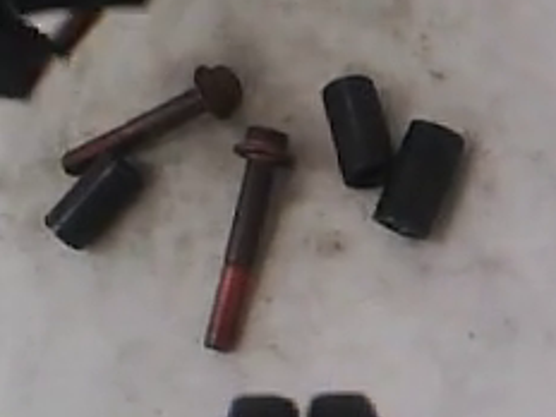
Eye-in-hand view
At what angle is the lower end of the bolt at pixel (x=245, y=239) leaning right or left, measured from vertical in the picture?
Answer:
13 deg left.
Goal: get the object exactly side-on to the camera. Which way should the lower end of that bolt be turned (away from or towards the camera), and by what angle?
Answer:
Turn it 6 deg away from the camera.
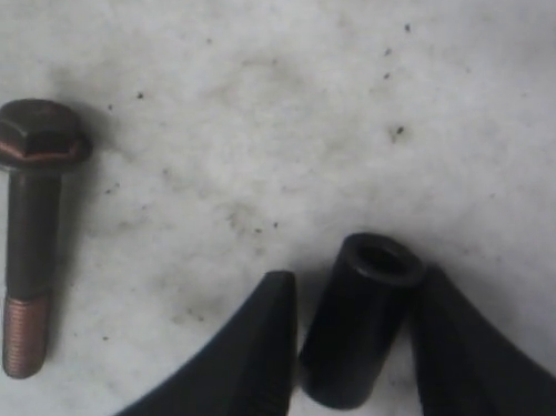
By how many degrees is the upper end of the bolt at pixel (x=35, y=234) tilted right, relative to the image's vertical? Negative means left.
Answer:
4
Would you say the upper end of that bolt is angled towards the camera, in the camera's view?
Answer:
Yes.
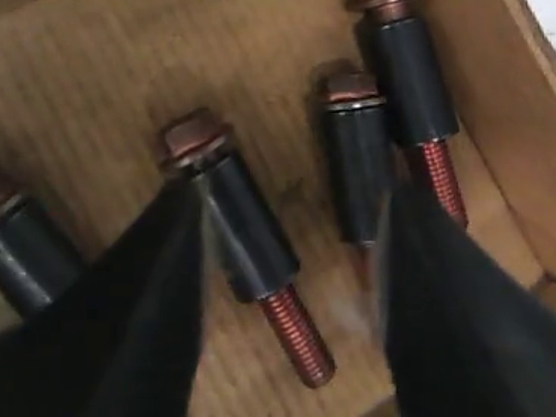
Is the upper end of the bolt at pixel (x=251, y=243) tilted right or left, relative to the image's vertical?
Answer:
Left.
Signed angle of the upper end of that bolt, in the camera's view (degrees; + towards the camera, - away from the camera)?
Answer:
16
